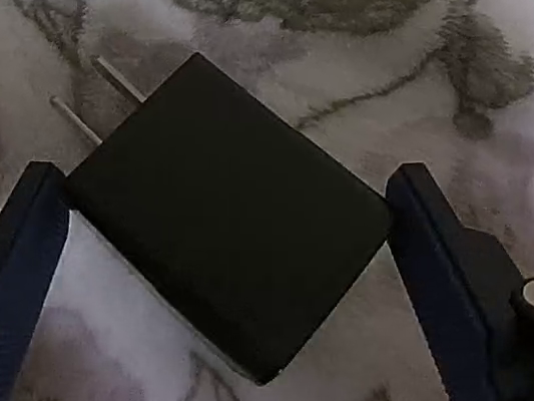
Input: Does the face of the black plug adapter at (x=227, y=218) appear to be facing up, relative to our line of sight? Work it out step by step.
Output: Normal (right, down, forward): [0.20, -0.18, -0.96]
Result: yes
